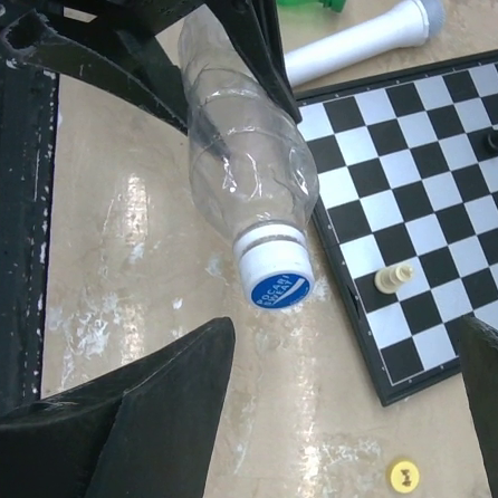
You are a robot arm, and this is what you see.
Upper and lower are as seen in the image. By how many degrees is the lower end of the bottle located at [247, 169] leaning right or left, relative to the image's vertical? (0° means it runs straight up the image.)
Right by 17 deg
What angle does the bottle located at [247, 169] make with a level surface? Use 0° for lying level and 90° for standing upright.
17 deg
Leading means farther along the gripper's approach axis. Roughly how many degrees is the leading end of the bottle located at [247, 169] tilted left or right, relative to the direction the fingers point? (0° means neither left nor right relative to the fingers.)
Left by 20 deg
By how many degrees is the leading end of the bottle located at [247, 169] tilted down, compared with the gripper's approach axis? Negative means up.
-17
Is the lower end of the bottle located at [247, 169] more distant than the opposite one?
No
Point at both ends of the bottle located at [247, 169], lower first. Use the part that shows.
[288, 305] and [197, 7]
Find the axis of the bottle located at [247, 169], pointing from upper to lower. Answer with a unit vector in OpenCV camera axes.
[0.23, 0.85, -0.47]
